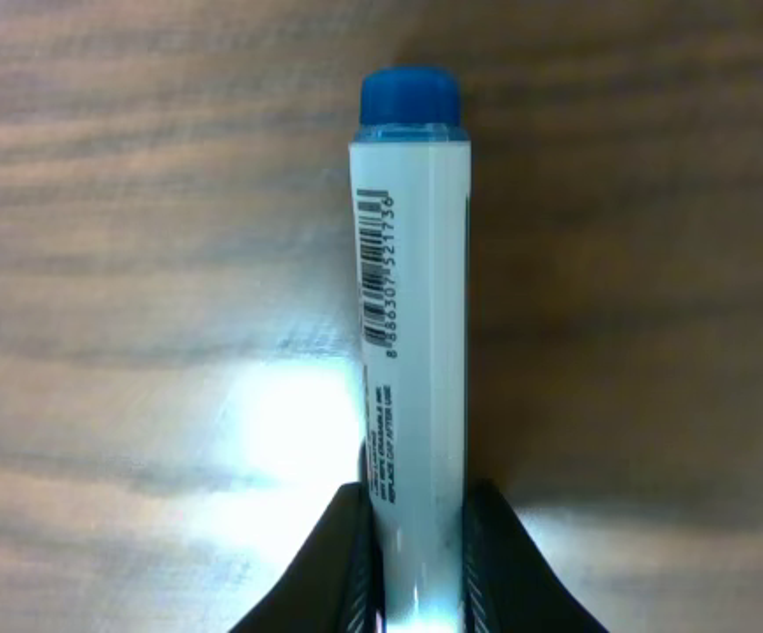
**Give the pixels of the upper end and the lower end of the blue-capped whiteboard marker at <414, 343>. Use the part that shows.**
<409, 67> and <419, 632>

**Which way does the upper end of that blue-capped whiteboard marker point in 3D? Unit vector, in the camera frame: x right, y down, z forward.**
x=-0.03, y=-0.97, z=-0.25

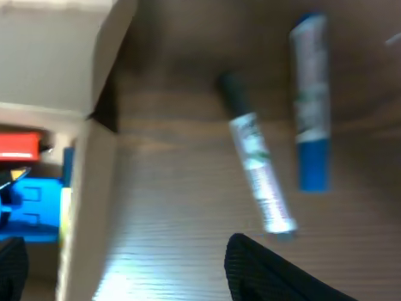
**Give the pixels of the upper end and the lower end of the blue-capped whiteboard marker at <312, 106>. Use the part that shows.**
<309, 14> and <315, 192>

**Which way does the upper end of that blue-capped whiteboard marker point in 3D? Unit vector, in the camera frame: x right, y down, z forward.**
x=-0.02, y=-1.00, z=0.05

